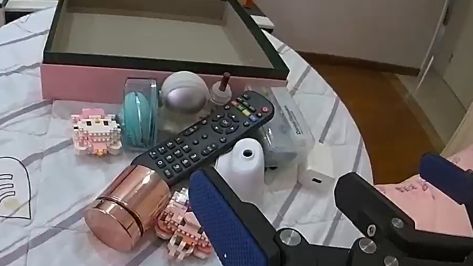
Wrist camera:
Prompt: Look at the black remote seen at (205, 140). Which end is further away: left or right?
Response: Right.

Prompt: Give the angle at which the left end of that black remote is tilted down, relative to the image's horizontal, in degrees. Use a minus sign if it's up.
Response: 33

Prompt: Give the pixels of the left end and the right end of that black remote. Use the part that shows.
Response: (140, 179) and (267, 96)

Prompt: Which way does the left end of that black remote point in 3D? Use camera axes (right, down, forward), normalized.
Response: [-0.74, 0.49, -0.46]

